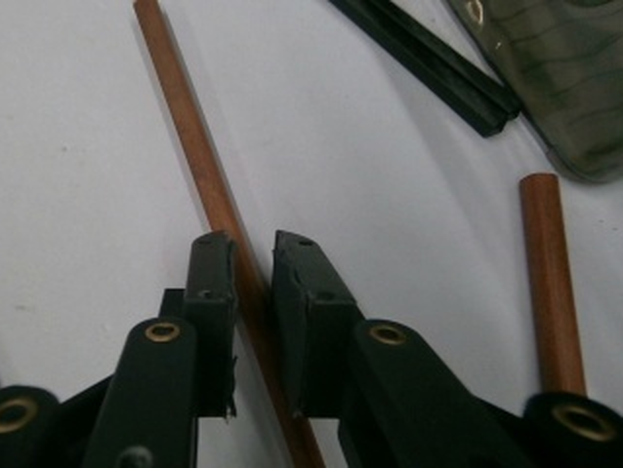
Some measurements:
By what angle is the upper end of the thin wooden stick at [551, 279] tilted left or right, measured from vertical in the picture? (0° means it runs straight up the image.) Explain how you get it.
Ends: upper [537, 173]; lower [565, 393]
Result: left by 7°
